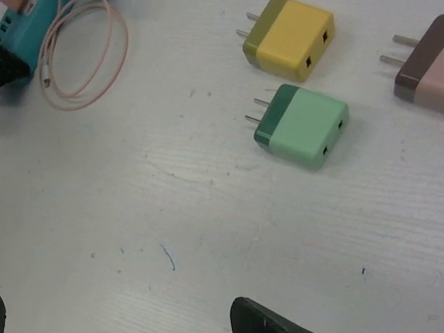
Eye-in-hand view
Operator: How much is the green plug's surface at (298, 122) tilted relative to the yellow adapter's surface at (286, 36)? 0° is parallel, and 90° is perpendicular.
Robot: 0 degrees
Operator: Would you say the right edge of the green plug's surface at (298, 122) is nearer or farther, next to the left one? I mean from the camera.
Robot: nearer
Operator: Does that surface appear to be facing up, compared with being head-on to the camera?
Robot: yes
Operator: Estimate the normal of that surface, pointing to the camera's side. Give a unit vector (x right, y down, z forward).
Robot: x=-0.30, y=-0.24, z=-0.92
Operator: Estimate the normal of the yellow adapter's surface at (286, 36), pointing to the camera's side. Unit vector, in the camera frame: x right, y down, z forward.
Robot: x=-0.30, y=-0.24, z=-0.92
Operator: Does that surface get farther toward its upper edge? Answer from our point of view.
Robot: yes
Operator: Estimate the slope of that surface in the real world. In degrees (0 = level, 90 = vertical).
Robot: 3 degrees
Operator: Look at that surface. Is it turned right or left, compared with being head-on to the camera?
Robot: left
